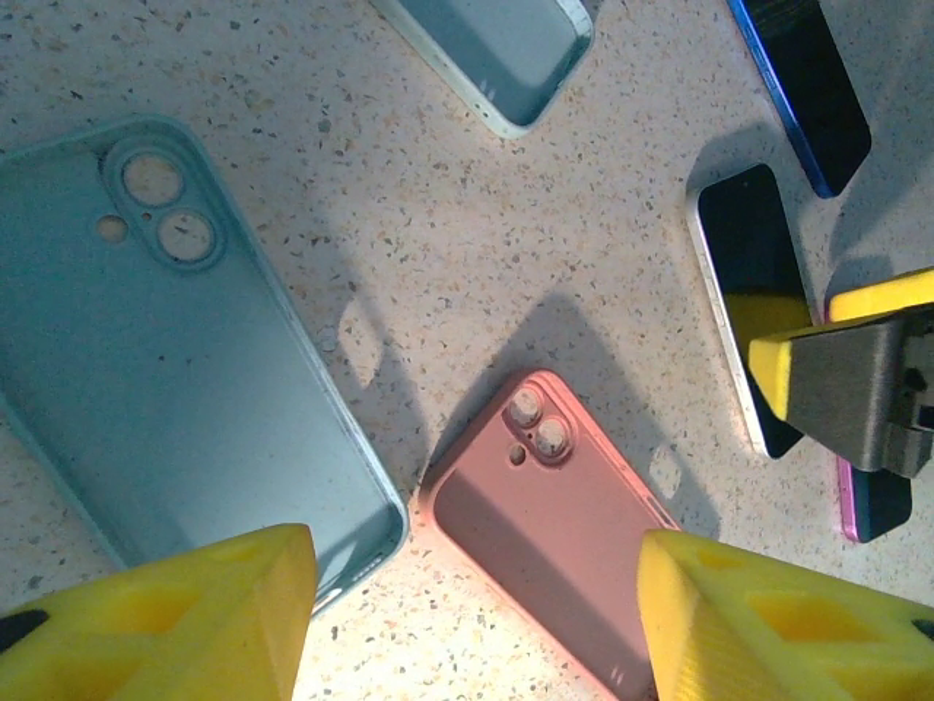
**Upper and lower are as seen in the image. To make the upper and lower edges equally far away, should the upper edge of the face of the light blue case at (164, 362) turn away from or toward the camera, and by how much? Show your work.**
Normal (right, down, forward): x=0.50, y=-0.05, z=-0.86
Result: Turn it 2 degrees toward the camera.

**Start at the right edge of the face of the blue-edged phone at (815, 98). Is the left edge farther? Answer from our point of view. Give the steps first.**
Normal (right, down, forward): x=0.49, y=-0.04, z=-0.87
Result: Nope.

